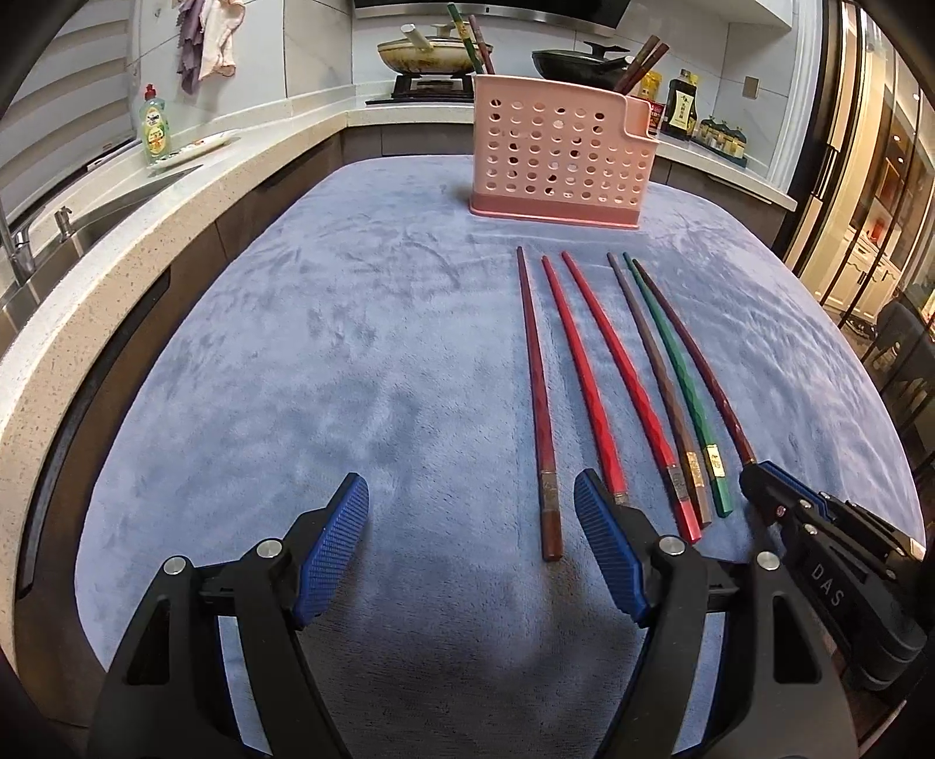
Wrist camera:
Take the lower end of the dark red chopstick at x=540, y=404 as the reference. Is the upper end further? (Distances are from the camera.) yep
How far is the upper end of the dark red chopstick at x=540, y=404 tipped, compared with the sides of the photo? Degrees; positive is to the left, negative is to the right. 6
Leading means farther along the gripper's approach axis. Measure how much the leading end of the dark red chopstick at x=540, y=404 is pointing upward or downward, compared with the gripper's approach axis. upward by 34°
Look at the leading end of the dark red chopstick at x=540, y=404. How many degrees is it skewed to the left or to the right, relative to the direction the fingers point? to the right by 3°
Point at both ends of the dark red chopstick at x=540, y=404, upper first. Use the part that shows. x=519, y=247 and x=552, y=561
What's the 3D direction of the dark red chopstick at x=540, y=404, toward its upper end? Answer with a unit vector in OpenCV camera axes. (0.04, -0.76, 0.65)
